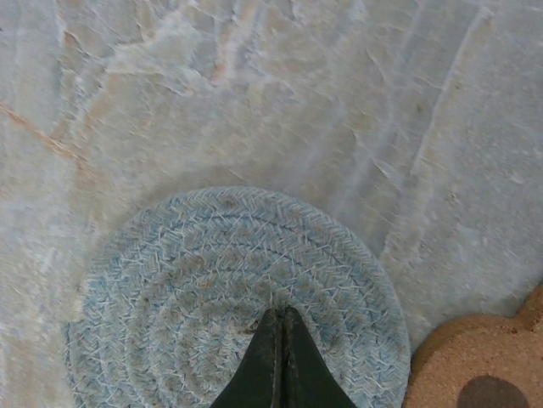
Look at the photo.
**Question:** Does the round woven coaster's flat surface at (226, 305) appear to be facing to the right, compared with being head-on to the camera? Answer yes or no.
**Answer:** no

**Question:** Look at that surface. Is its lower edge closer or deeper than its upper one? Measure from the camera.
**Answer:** deeper

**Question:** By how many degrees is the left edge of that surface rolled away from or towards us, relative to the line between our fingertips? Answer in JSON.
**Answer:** {"direction": "away", "degrees": 4}

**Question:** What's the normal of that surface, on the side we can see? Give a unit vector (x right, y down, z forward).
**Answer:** [-0.09, 0.14, -0.99]

